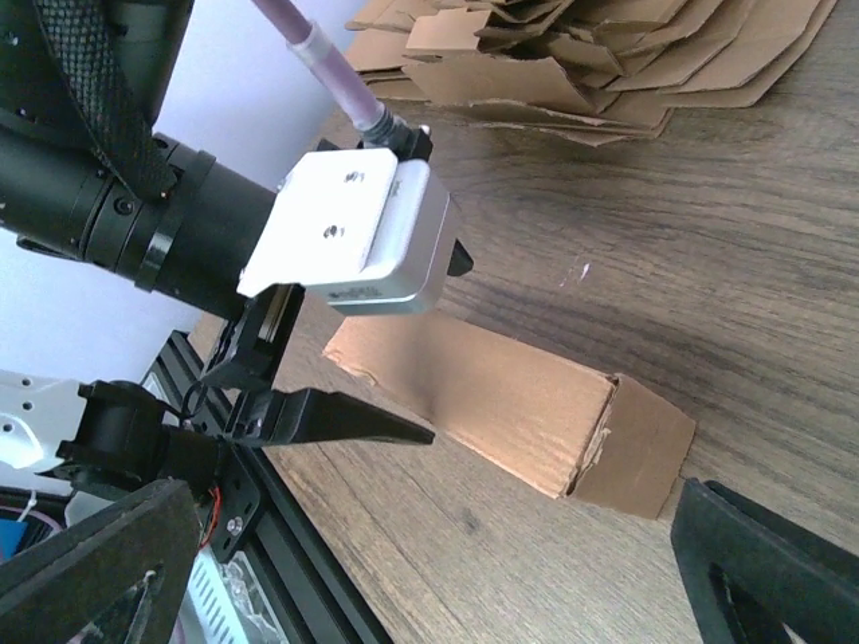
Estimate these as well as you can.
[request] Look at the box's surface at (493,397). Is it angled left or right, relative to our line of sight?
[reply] left
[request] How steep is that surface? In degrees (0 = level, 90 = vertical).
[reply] 2°
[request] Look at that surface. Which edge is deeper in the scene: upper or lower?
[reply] upper
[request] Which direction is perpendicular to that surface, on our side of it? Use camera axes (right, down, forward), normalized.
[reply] (-0.60, -0.43, -0.68)
